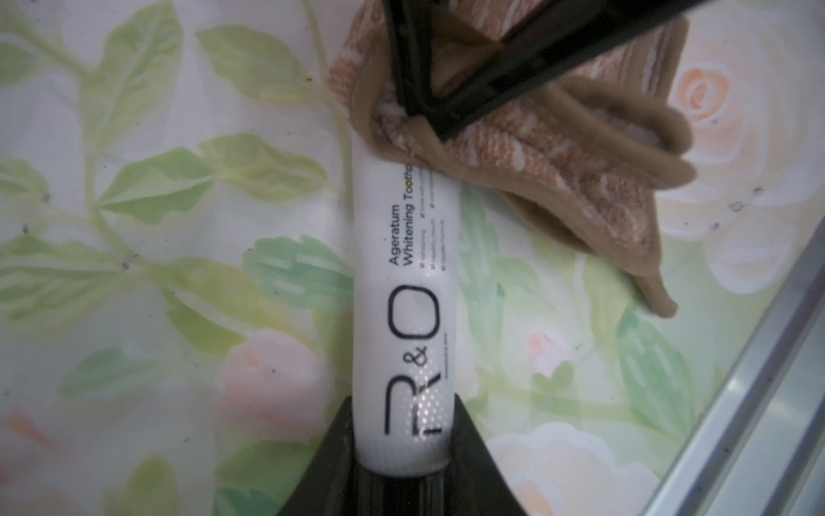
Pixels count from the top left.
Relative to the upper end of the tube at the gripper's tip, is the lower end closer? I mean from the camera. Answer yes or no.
Yes.
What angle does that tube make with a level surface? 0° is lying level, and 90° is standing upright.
9°.
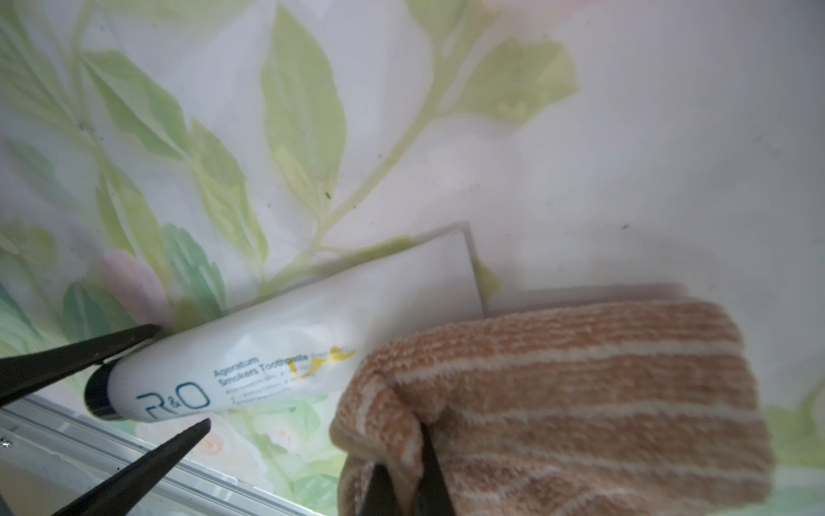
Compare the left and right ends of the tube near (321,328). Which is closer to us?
Right.
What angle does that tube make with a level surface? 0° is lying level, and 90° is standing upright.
9°.
